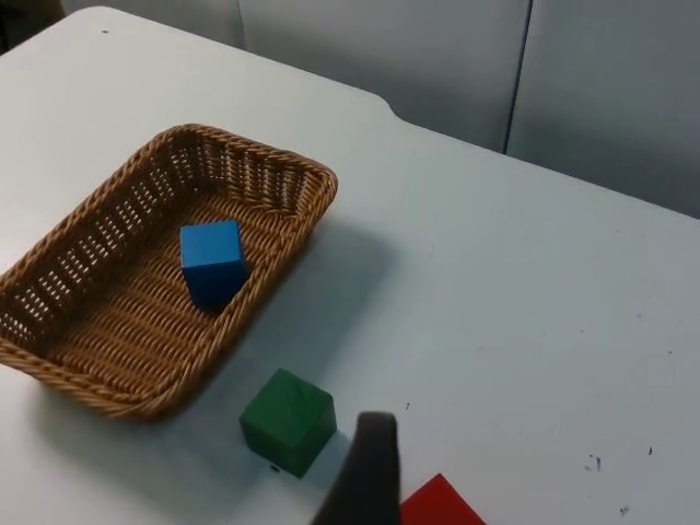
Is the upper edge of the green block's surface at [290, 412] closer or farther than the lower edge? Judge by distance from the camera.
farther
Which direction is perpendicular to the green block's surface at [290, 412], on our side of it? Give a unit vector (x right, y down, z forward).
x=-0.04, y=-0.66, z=-0.75
